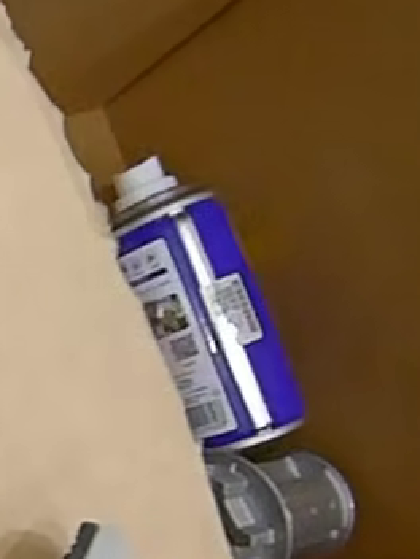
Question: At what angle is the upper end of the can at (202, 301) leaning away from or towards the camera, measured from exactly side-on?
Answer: 6° away.

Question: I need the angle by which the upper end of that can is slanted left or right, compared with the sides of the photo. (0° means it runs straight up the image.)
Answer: 23° left.

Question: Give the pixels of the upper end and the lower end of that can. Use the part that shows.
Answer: (142, 161) and (260, 443)

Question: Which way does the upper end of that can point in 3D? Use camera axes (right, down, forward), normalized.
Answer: x=-0.38, y=-0.92, z=0.11

